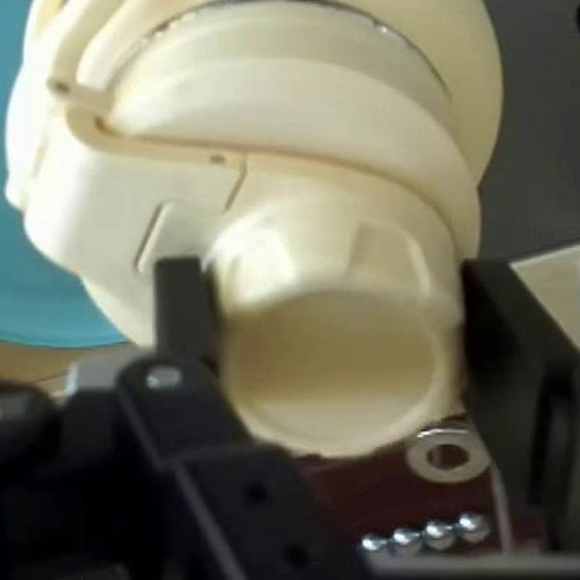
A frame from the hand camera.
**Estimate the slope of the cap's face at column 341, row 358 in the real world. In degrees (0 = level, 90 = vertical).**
8°

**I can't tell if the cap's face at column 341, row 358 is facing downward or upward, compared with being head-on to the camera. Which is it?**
Downward

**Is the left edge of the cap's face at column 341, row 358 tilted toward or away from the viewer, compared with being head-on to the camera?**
Toward the viewer

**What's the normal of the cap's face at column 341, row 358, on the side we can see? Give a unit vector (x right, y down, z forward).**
[0.07, 0.61, -0.79]

